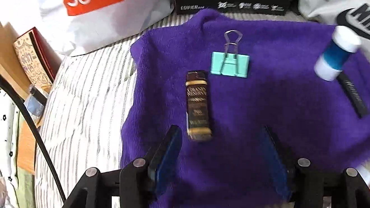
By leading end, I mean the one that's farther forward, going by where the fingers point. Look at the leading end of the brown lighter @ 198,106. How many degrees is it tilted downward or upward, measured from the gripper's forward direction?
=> upward by 41°
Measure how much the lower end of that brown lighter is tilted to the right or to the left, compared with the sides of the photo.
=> to the right by 3°
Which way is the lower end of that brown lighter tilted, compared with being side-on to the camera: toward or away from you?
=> toward me
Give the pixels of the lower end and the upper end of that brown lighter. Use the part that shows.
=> 200,141 and 196,70
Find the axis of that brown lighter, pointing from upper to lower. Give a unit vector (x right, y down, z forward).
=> [0.00, 0.88, -0.47]
